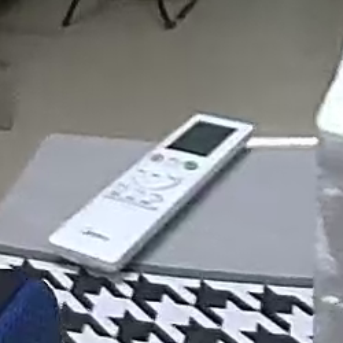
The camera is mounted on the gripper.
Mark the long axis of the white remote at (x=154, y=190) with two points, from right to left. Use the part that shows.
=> (x=241, y=112) and (x=69, y=267)
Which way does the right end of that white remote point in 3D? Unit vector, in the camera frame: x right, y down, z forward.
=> [0.50, -0.45, 0.74]
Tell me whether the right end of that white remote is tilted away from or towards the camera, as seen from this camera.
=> away
